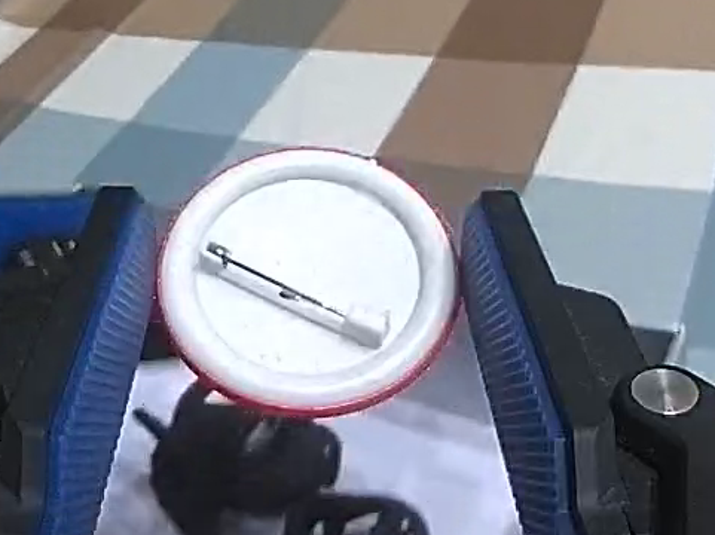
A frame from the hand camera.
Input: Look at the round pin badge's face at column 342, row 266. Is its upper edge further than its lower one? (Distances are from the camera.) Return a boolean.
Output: true
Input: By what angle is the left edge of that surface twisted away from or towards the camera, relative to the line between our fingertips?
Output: towards by 1 degree
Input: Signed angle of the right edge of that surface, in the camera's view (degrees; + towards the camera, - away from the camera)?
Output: -3
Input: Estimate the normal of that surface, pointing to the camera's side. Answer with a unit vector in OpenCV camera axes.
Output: x=0.07, y=-0.44, z=-0.90
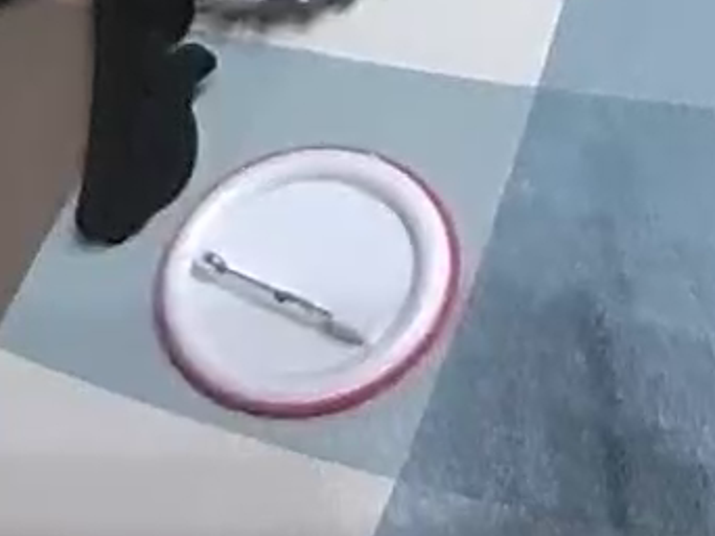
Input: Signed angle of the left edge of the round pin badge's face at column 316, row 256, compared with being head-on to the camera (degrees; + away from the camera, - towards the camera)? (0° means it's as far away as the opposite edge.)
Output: 14
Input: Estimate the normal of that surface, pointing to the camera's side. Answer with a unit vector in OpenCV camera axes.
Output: x=-0.20, y=-0.41, z=-0.89
